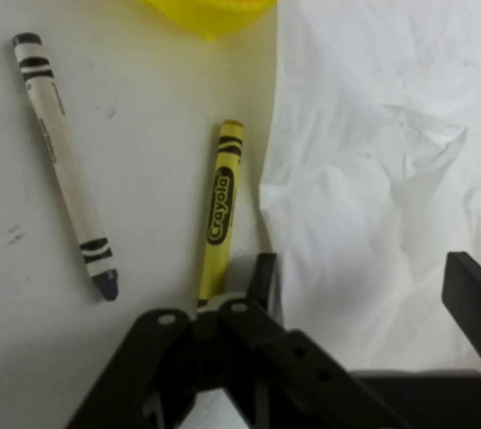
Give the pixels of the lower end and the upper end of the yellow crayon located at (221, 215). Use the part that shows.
(209, 311) and (234, 121)

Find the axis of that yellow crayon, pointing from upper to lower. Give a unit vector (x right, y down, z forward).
[-0.12, 0.97, -0.20]

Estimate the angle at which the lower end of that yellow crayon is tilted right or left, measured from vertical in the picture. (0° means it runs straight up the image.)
8° left

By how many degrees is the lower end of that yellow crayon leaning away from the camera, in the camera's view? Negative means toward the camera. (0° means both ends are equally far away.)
-11

